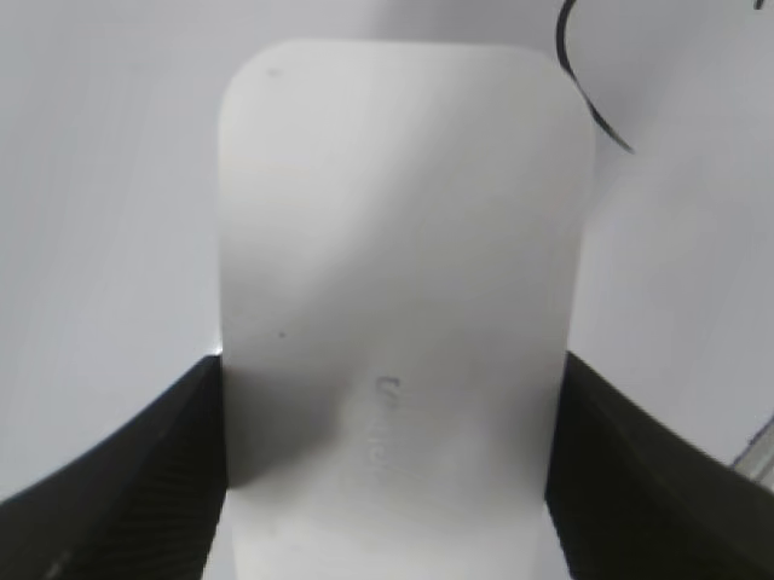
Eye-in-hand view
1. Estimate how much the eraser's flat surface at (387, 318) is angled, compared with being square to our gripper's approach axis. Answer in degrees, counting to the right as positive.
-5
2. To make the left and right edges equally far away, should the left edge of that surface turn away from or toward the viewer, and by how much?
turn it 4 degrees toward the viewer
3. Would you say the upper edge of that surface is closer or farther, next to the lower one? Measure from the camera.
closer
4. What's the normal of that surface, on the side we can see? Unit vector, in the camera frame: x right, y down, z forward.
(-0.06, 0.26, -0.96)
